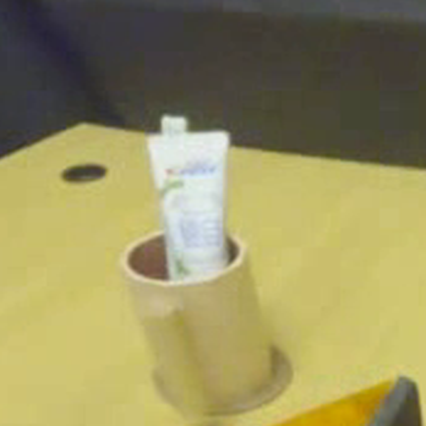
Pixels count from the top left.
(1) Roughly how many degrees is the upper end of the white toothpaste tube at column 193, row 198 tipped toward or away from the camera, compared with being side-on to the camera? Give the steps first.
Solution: Ends: upper column 186, row 118; lower column 203, row 279
Axis, lower to upper (right, down, forward): (-0.08, -0.99, -0.09)
Result: 4° toward the camera
